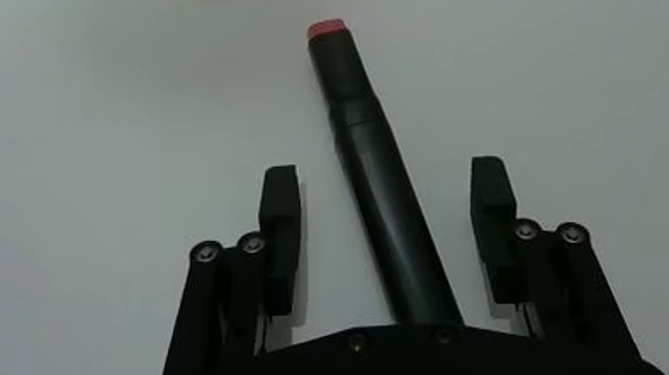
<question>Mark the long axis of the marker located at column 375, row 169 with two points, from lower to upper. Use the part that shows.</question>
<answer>column 432, row 334 and column 324, row 20</answer>
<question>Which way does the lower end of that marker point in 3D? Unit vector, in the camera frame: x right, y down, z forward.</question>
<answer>[0.27, 0.87, -0.42]</answer>
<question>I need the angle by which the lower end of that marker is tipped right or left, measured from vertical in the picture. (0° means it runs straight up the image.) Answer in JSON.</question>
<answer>{"direction": "right", "degrees": 19}</answer>
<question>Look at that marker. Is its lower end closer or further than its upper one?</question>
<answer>Closer.</answer>
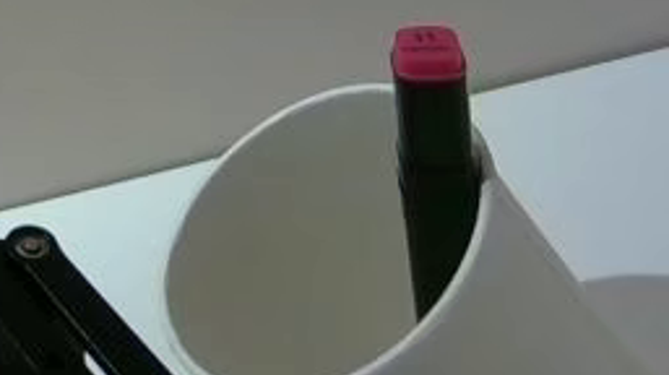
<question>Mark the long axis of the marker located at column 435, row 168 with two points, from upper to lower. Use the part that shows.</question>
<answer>column 434, row 26 and column 436, row 319</answer>
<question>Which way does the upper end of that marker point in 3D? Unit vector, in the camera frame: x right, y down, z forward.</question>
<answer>[0.03, -0.86, -0.51]</answer>
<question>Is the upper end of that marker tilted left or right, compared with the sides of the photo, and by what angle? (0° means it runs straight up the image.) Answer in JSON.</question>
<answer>{"direction": "none", "degrees": 0}</answer>
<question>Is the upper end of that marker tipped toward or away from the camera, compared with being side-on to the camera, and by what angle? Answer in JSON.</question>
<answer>{"direction": "toward", "degrees": 30}</answer>
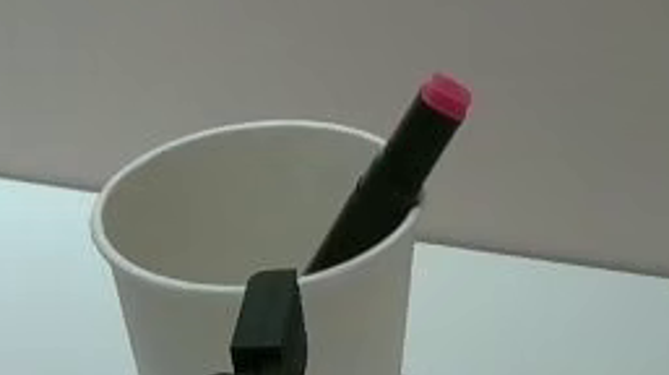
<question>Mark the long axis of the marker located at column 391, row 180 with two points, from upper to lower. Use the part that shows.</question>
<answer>column 460, row 83 and column 319, row 282</answer>
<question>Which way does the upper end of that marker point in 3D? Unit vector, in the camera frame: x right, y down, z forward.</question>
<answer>[0.54, -0.77, -0.33]</answer>
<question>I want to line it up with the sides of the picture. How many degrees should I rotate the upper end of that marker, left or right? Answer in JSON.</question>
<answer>{"turn": "left", "degrees": 35}</answer>
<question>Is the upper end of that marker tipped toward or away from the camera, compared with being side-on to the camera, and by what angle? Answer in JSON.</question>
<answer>{"direction": "toward", "degrees": 17}</answer>
